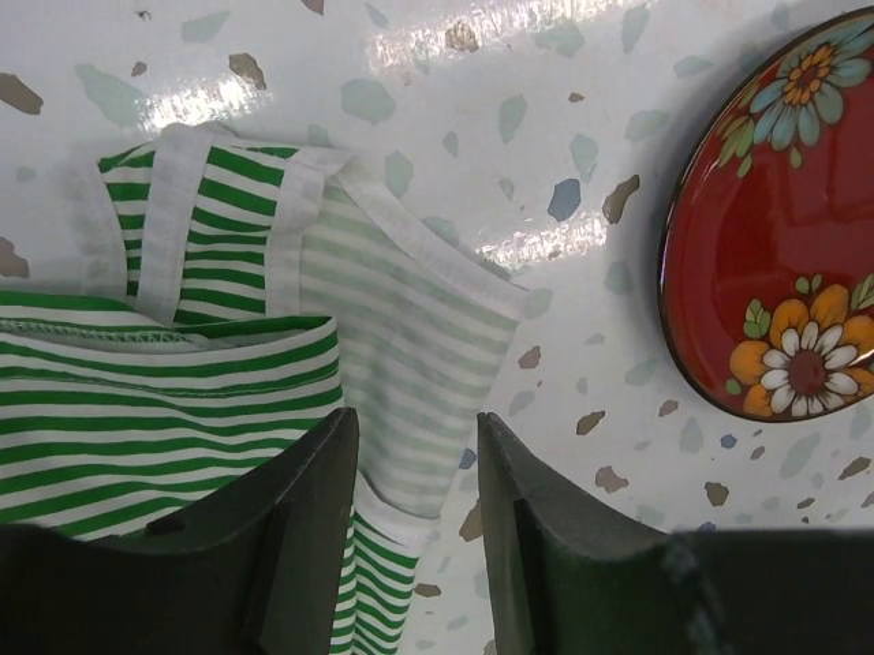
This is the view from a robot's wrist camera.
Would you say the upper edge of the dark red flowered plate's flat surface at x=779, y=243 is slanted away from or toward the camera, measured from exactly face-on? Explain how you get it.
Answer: Normal (right, down, forward): (0.18, 0.35, -0.92)
Result: Toward
